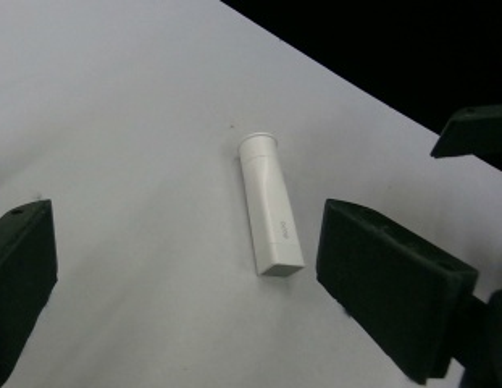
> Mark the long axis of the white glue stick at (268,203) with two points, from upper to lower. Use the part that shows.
(254,133) and (281,276)
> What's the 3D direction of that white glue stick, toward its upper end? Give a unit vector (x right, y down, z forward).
(-0.13, -0.86, 0.49)
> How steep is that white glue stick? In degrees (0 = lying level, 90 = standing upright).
4°
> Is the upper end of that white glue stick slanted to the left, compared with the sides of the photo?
yes
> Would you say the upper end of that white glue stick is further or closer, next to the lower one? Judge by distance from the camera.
further
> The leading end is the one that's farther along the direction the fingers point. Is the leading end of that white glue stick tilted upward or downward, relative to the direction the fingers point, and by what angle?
42° upward
